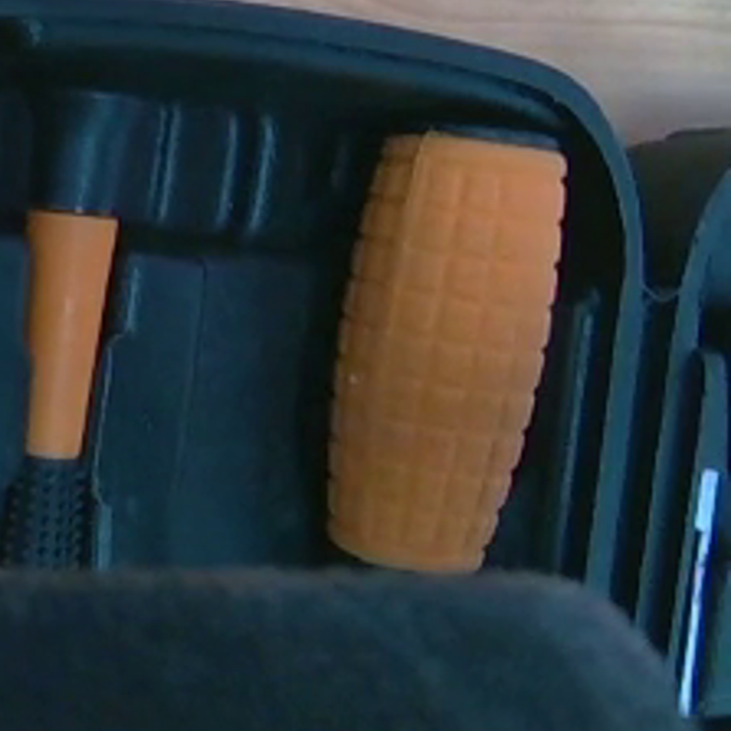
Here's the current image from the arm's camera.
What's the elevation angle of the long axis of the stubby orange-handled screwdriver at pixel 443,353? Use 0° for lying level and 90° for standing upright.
3 degrees
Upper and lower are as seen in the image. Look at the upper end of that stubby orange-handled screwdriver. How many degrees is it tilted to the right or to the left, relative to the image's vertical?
10 degrees right
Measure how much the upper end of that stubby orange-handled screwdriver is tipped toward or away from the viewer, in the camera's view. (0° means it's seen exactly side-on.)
6 degrees toward
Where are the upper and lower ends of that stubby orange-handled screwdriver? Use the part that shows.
481,136 and 404,571
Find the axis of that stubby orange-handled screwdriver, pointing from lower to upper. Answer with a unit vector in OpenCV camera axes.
(0.18, -0.98, -0.12)
